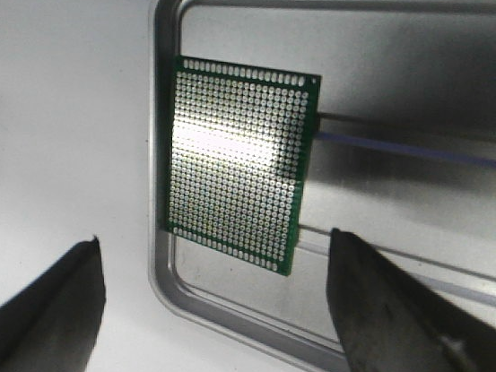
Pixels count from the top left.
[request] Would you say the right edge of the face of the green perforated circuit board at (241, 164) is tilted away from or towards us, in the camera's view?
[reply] Towards.
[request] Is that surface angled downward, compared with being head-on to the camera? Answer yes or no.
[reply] Yes.
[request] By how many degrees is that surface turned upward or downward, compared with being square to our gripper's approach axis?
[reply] Up by 5 degrees.
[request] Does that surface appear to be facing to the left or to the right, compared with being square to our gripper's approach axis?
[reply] Left.
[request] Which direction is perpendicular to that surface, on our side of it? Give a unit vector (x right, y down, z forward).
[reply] [-0.42, 0.31, -0.85]
